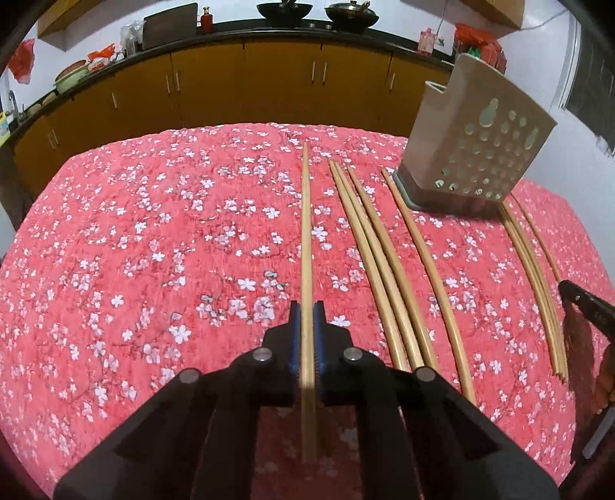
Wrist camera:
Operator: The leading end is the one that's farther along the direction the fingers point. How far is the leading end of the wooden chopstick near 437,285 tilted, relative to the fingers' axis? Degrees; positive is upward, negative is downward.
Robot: 38
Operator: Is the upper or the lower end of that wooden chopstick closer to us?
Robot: lower
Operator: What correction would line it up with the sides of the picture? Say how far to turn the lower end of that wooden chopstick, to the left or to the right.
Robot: turn it left by 20°
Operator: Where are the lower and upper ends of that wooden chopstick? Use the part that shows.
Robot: 470,407 and 381,169
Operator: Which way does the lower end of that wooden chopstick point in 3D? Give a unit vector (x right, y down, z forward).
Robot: x=0.10, y=0.80, z=-0.59
